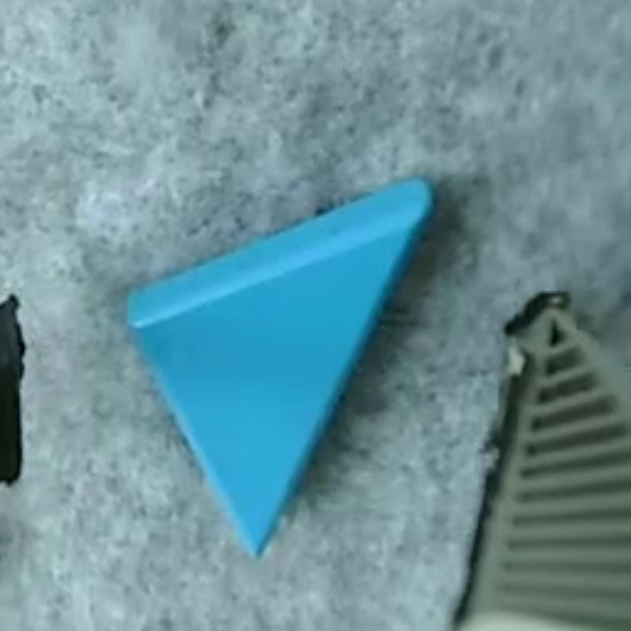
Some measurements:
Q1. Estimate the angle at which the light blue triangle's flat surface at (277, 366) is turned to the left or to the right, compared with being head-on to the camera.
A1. right by 3°

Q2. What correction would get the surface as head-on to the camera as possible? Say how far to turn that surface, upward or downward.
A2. turn it up by 30°

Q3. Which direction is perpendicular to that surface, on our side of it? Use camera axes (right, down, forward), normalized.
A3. (0.08, 0.46, -0.89)

